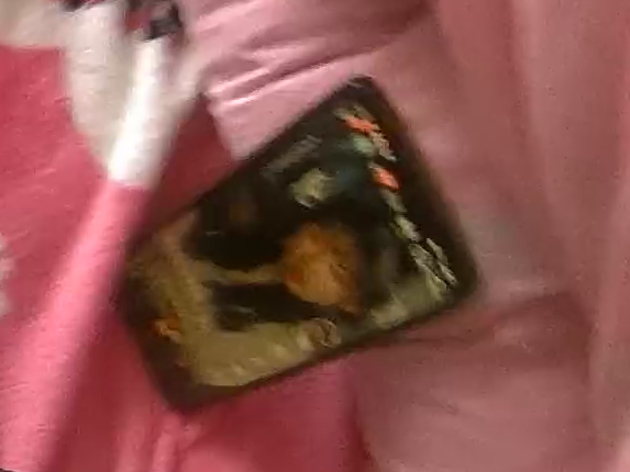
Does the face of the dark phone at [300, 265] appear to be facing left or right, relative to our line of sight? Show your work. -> Normal (right, down, forward): x=-0.57, y=0.24, z=-0.79
Result: left
